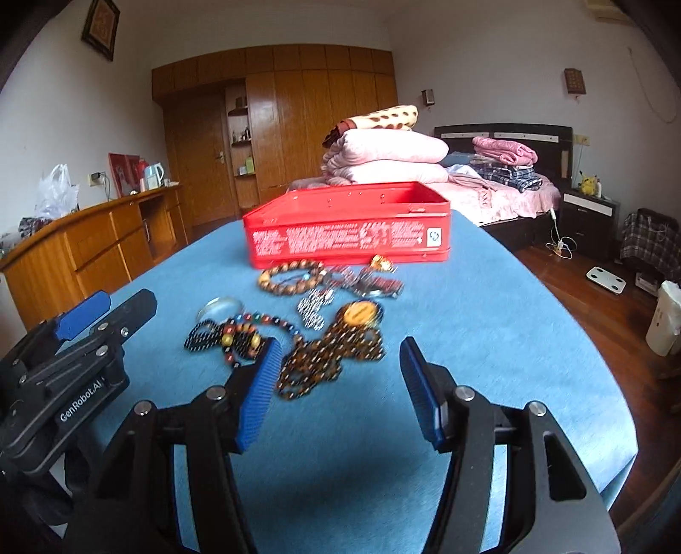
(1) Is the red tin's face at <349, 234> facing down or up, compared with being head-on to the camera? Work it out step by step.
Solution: Normal (right, down, forward): x=-0.11, y=0.42, z=-0.90
Result: down
